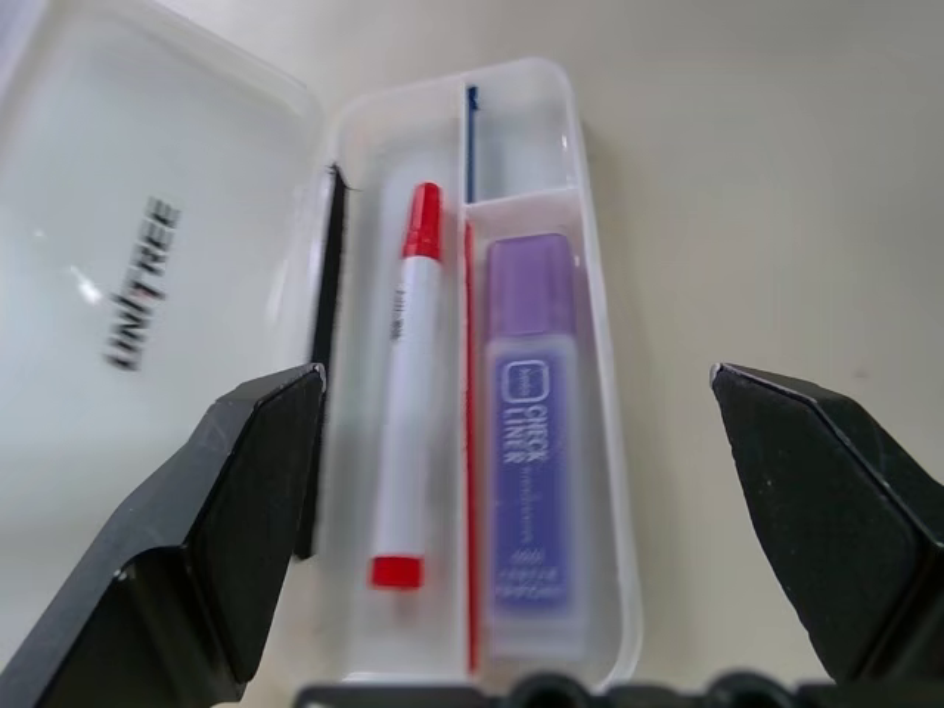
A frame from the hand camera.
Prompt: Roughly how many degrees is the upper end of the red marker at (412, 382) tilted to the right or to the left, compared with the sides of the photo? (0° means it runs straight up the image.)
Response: 4 deg right

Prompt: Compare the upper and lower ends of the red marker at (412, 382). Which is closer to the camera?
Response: lower

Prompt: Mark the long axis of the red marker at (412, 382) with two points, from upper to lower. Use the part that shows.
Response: (425, 183) and (398, 588)

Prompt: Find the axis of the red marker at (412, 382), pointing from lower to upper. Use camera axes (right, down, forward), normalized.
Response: x=0.02, y=-0.92, z=0.39

